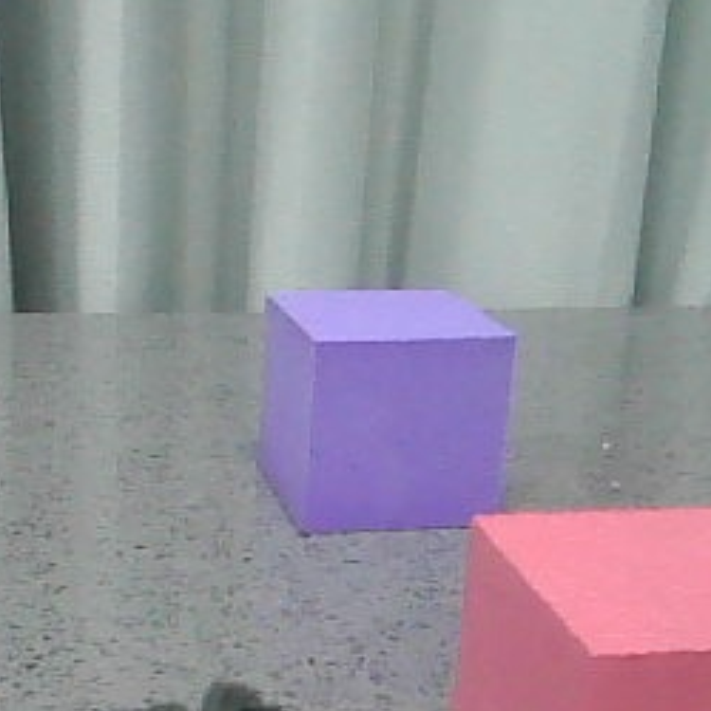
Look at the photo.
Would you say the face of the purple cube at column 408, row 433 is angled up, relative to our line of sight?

No.

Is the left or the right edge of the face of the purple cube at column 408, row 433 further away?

Right.

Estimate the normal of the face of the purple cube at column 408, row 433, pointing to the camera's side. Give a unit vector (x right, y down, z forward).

(0.28, 0.28, -0.92)

